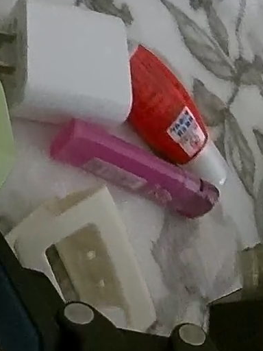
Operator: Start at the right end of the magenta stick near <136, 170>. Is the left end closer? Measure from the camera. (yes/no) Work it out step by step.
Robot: Ends: left <57, 131>; right <212, 211>
Axis, right to left (right, down, forward): (-0.75, -0.36, -0.55)
Result: Yes.
